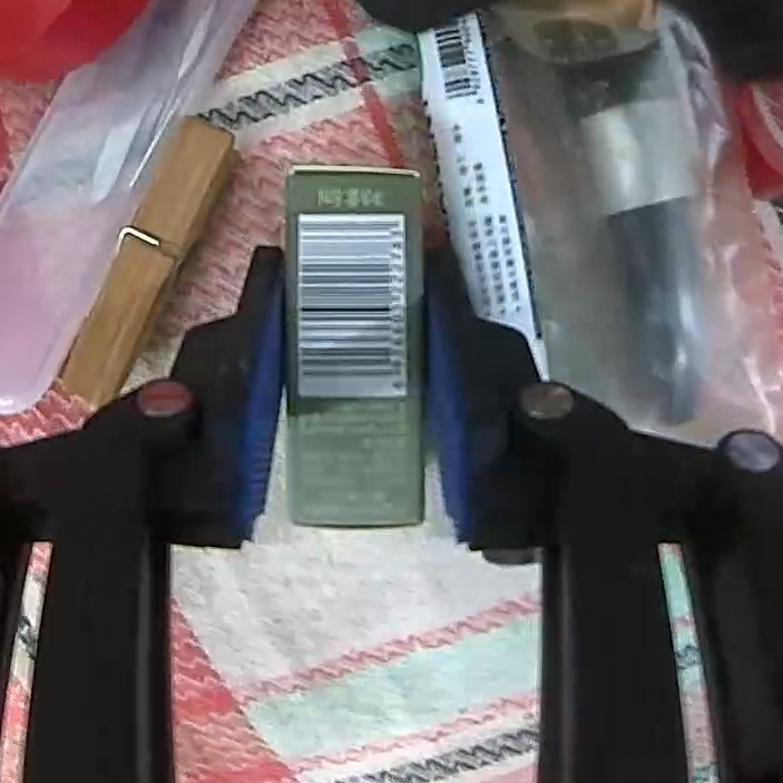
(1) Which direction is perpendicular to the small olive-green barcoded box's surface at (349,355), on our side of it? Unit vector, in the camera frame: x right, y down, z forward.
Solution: x=0.01, y=0.06, z=-1.00
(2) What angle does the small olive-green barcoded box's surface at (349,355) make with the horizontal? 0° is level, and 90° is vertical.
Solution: 6°
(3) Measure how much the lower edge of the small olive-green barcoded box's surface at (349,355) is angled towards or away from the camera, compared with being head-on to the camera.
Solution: 0°
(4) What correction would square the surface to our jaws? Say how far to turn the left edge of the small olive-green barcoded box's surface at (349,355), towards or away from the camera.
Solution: turn it towards the camera by 3°
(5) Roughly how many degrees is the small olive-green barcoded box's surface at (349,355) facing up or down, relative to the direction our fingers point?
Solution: up by 36°
